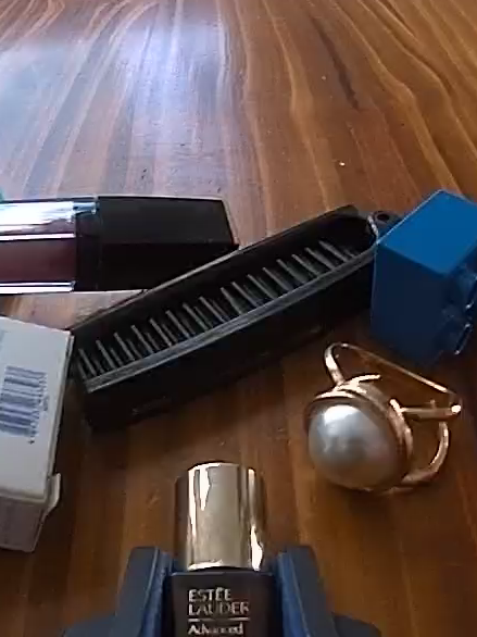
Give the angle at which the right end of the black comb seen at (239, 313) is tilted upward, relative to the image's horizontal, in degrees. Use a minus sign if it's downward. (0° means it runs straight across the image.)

27

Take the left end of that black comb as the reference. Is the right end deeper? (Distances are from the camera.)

Yes.

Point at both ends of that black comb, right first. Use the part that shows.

(403, 230) and (76, 400)

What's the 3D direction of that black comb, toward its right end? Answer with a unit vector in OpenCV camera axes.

[0.83, -0.44, 0.34]

